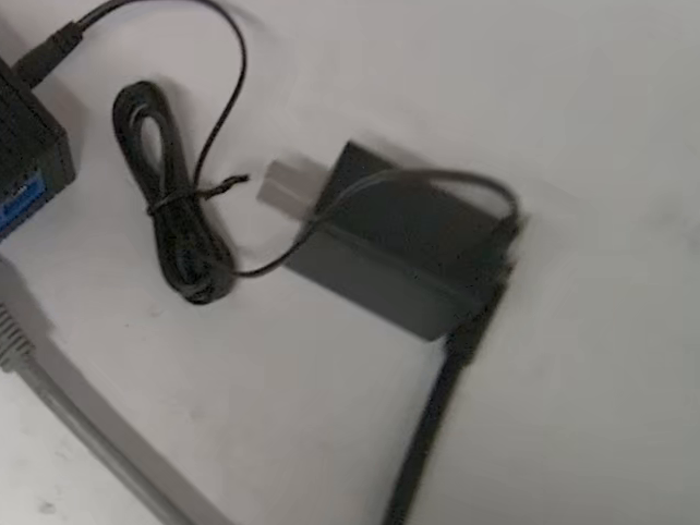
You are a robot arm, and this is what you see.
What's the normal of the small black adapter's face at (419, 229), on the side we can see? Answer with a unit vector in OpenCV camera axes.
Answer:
(0.30, -0.33, -0.90)
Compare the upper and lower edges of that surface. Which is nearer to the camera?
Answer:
The lower edge.
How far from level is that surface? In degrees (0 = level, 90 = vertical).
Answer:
1°.
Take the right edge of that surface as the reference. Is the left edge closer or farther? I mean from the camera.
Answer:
Closer.
